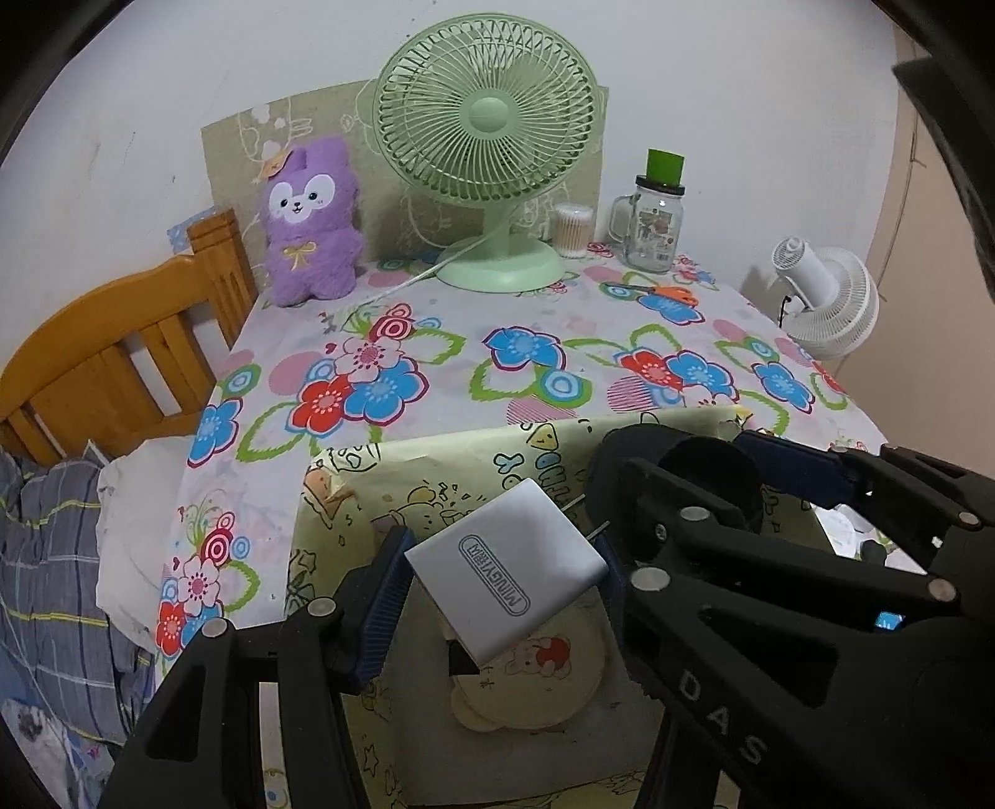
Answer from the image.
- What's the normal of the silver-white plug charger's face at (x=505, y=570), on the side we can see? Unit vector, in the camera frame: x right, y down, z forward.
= x=0.02, y=-0.66, z=-0.75
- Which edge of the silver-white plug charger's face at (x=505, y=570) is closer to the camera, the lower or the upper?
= the lower edge
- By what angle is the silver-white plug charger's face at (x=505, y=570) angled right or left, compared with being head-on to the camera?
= 2 degrees right
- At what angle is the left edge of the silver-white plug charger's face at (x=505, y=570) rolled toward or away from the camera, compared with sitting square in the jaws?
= 1 degree toward the camera
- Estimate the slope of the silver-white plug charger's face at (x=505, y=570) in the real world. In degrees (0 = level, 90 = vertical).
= 6 degrees
